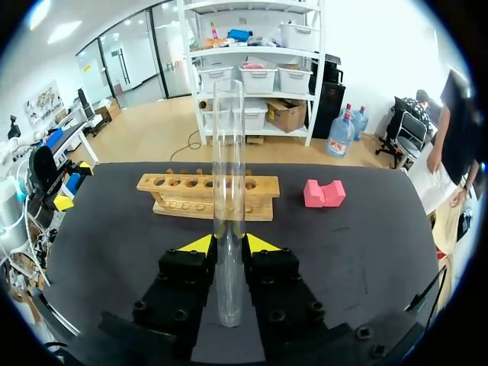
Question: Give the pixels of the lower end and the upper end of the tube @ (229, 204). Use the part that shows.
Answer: (231, 326) and (229, 79)

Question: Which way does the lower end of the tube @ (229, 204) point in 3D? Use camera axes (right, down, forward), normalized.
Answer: [0.02, 0.99, -0.14]

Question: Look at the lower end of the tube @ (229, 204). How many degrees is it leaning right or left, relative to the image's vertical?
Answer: 0 degrees

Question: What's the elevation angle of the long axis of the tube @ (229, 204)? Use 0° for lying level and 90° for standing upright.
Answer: 32 degrees

